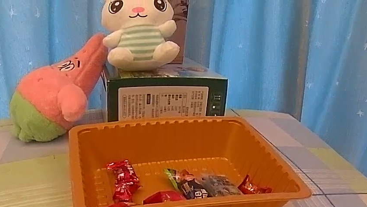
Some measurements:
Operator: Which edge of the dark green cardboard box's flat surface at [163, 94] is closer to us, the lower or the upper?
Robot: The upper edge.
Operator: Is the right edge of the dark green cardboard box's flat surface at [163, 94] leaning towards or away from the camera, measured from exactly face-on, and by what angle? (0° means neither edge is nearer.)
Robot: 13 degrees away from the camera.
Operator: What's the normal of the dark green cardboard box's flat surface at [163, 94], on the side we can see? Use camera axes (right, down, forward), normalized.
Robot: x=0.27, y=0.24, z=-0.93
